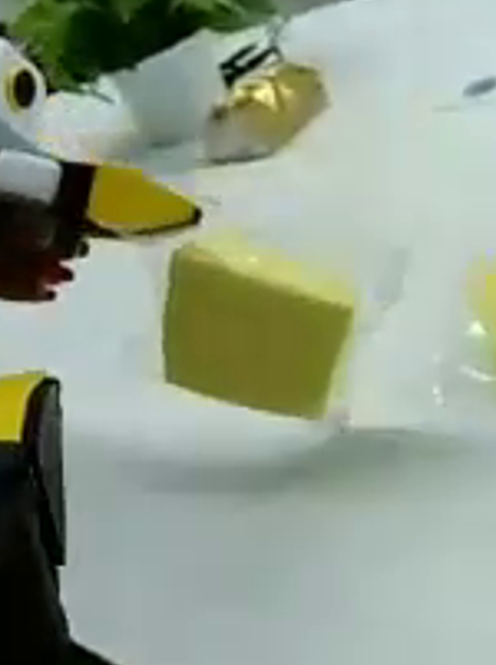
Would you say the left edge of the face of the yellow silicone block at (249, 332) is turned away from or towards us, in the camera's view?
Away from us
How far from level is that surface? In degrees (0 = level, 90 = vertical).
72°
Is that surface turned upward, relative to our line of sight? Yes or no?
No
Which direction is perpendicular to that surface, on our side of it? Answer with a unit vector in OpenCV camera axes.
(-0.25, 0.36, -0.90)
